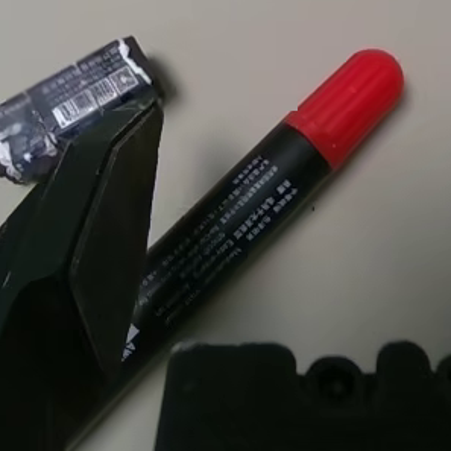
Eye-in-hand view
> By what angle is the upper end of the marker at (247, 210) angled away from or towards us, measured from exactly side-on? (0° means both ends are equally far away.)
8 degrees away from us
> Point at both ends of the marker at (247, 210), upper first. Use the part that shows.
(388, 53) and (85, 388)
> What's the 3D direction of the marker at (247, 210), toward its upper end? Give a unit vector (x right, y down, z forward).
(0.68, -0.73, 0.08)
